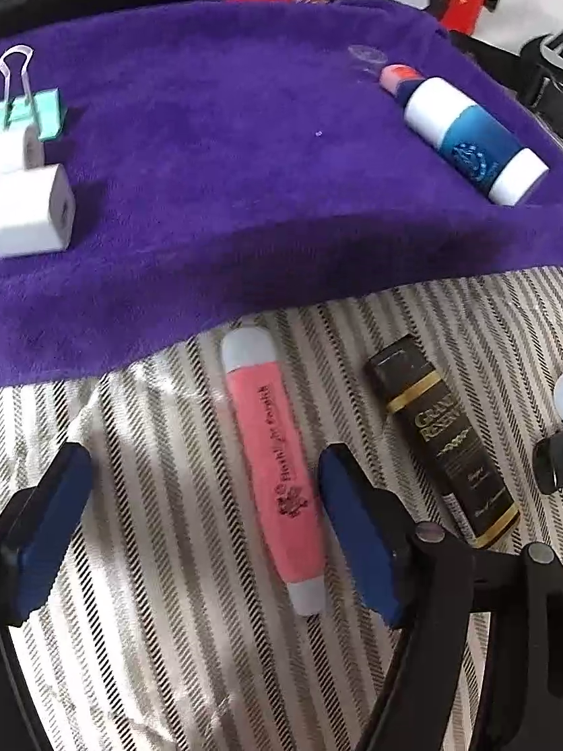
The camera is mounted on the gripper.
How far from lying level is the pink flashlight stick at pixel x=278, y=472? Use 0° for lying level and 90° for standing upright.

0°

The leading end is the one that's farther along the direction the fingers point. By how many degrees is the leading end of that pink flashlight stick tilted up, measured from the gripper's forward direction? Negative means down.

51

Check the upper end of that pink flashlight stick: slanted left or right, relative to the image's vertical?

left

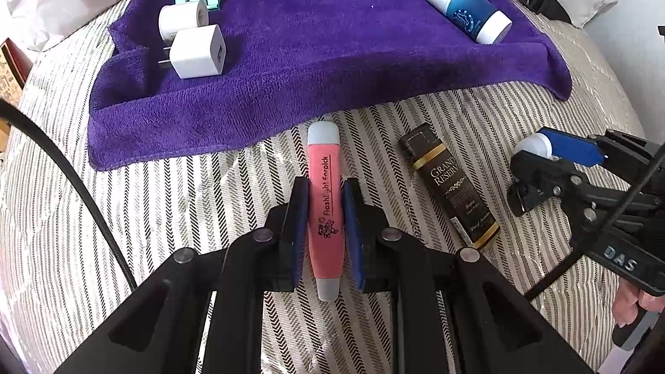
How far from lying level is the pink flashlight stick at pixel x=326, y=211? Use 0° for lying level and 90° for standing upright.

3°

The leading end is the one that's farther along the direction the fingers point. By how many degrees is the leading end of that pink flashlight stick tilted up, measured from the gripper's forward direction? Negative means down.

50

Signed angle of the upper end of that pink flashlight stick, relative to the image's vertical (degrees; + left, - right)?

1

